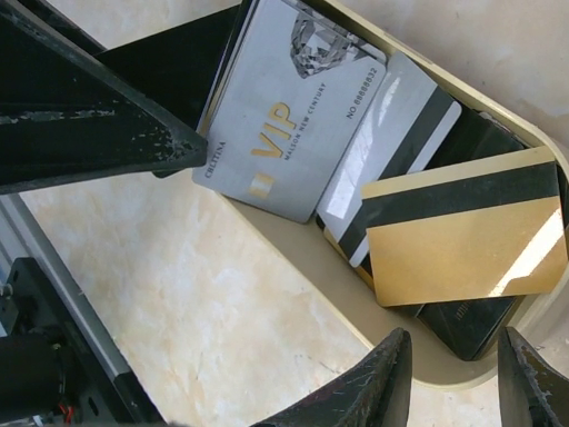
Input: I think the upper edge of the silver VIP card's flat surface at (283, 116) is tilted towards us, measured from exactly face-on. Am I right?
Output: Yes.
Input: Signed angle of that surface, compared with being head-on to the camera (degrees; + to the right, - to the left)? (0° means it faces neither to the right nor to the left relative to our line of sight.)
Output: 0
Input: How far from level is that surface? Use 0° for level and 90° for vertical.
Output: 53°.
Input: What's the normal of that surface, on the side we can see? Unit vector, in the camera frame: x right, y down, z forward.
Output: (0.00, 0.39, -0.92)
